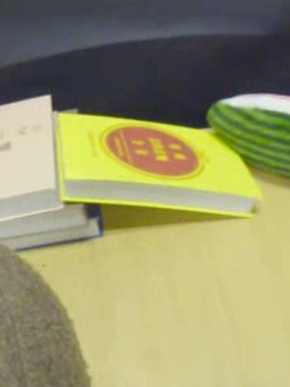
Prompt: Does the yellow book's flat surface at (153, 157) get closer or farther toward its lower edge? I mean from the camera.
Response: Closer

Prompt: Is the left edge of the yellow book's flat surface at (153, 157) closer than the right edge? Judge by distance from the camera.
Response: Yep

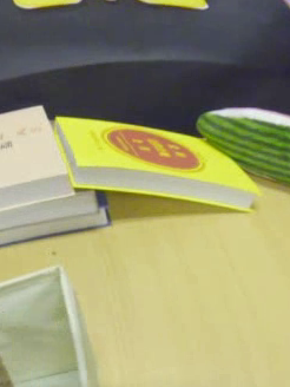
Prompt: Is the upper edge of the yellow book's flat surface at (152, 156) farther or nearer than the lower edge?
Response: Farther

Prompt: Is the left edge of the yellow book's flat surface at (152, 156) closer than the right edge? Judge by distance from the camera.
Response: Yep

